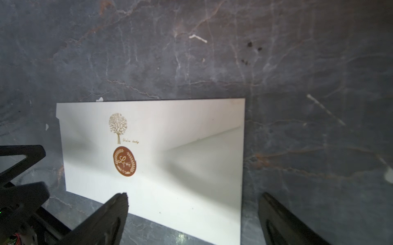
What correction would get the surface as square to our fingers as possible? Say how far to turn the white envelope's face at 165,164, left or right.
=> turn it right by 22 deg
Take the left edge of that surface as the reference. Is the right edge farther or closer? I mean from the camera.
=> closer
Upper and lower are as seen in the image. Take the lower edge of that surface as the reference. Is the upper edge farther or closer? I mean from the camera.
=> closer
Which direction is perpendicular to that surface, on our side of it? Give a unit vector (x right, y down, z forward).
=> [-0.34, 0.14, -0.93]
